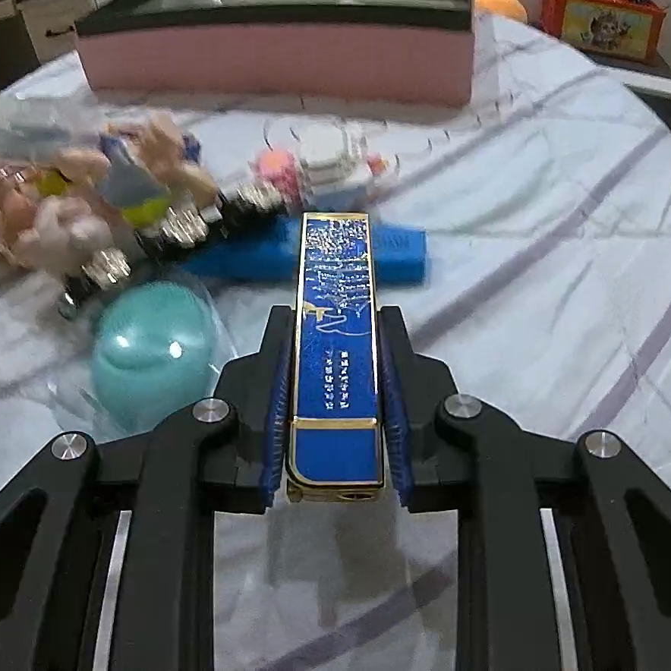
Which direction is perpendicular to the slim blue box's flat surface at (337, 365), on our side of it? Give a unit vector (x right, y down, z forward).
[-0.03, -0.56, -0.83]
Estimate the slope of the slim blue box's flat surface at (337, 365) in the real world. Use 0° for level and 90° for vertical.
2°.
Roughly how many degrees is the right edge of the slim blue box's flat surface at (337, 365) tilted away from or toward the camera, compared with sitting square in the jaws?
2° toward the camera.
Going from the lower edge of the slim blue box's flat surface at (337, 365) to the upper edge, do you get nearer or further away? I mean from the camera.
Further away.
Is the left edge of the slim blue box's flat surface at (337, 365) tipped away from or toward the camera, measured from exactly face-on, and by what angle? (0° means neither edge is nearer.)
2° away from the camera.
